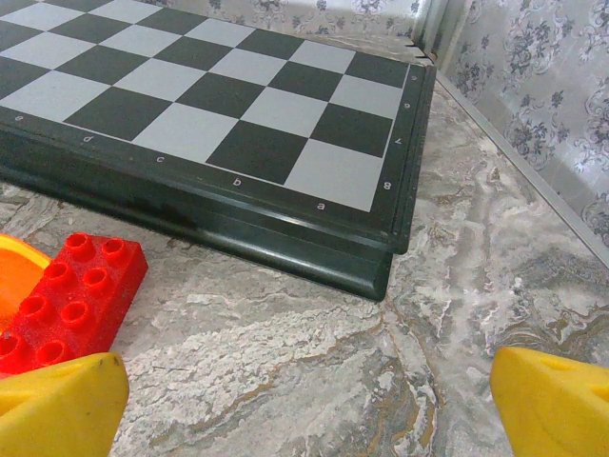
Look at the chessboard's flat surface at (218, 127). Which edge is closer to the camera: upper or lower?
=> the lower edge
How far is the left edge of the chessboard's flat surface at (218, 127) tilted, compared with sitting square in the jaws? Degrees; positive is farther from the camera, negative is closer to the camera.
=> -7
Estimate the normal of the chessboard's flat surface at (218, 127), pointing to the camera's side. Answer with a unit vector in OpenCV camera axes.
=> (0.10, -0.65, -0.75)
